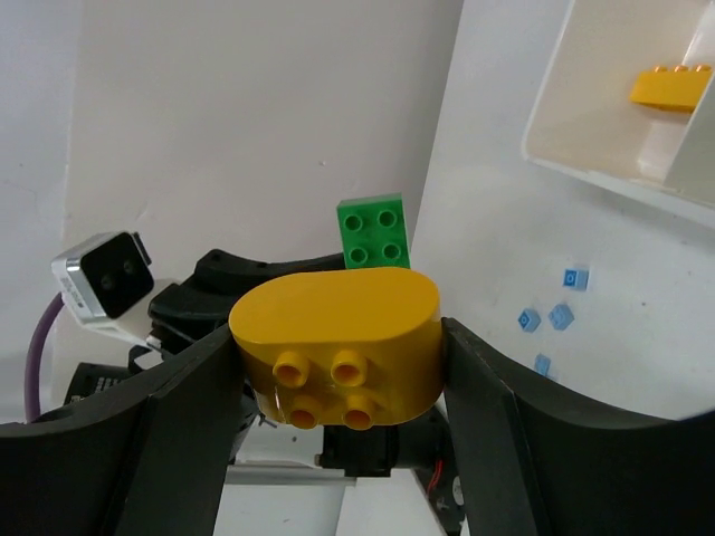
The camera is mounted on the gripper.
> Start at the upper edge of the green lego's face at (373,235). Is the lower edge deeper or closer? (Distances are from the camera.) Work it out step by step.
Normal (right, down, forward): (-0.10, 0.22, -0.97)
Result: Deeper.
